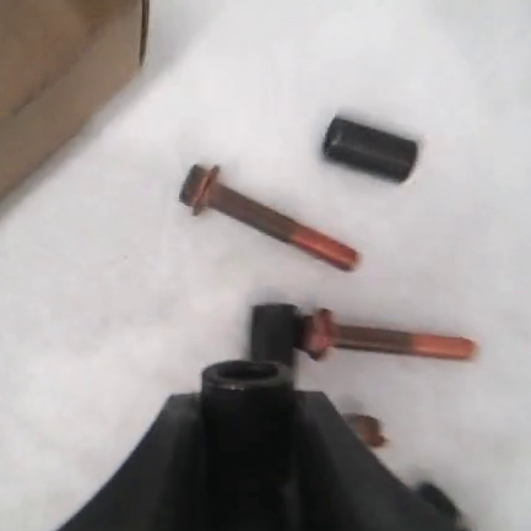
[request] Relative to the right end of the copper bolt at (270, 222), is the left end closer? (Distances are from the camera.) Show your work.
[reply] Ends: left (185, 180); right (357, 263)
Axis, right to left (right, down, forward): [-0.89, -0.42, -0.20]
Result: Yes
